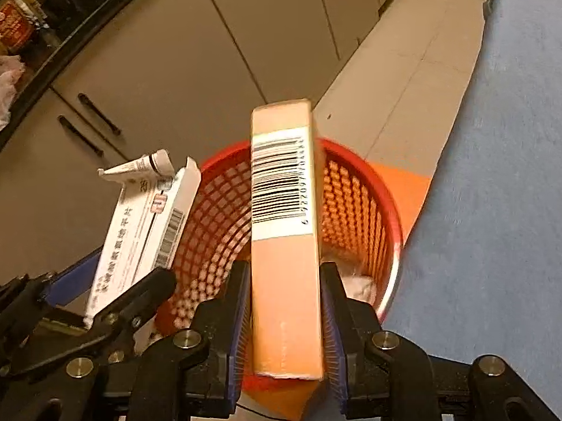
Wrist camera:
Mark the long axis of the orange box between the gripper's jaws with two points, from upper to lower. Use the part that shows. (286, 100) and (286, 380)
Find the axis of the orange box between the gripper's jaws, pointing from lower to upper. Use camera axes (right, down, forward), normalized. [0.01, -0.94, 0.34]
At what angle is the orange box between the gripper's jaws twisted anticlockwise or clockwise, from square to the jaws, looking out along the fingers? 1° clockwise
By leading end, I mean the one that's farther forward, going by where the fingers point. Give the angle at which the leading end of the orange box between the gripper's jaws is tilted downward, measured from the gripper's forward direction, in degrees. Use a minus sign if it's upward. -50
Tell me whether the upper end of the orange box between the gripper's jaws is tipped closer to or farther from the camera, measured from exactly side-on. farther from the camera
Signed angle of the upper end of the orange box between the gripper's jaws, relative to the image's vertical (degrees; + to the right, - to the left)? 0
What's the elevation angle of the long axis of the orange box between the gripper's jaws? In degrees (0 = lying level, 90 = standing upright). 6°
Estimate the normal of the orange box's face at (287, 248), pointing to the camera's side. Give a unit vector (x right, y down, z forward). [-0.31, -0.32, -0.90]
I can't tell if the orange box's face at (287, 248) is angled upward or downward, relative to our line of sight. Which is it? upward
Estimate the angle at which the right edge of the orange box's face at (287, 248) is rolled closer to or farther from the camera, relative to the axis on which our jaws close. 18° closer to the camera
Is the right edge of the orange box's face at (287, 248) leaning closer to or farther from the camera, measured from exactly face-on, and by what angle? 17° closer to the camera
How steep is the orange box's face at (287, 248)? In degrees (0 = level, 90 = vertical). 6°
